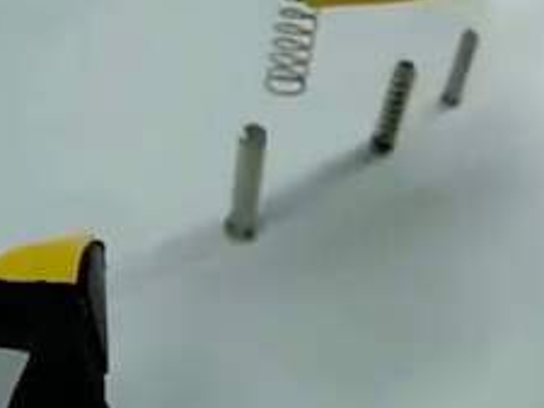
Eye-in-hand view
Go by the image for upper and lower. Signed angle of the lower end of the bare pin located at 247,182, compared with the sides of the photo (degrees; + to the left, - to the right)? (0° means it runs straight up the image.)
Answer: 6
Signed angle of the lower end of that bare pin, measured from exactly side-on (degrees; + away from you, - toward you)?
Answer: 42
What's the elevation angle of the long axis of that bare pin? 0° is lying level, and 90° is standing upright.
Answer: 89 deg
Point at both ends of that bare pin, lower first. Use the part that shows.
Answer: 241,241 and 254,123
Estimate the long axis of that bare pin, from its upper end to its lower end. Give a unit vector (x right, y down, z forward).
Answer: [-0.12, 0.71, 0.69]
